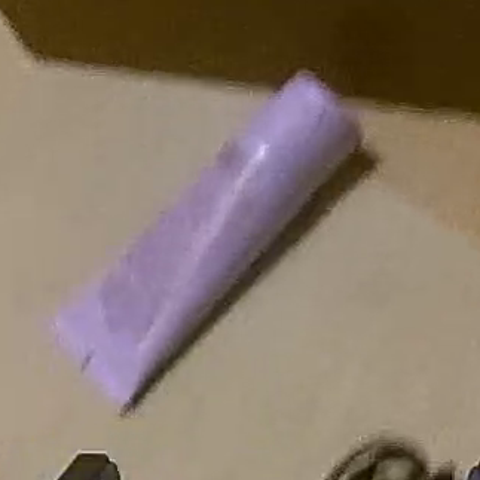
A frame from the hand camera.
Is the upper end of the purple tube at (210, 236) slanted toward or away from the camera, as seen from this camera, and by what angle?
2 degrees toward the camera
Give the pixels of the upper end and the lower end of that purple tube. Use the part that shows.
(335, 96) and (85, 377)
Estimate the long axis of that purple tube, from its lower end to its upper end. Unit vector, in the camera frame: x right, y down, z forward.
[0.66, -0.75, -0.02]
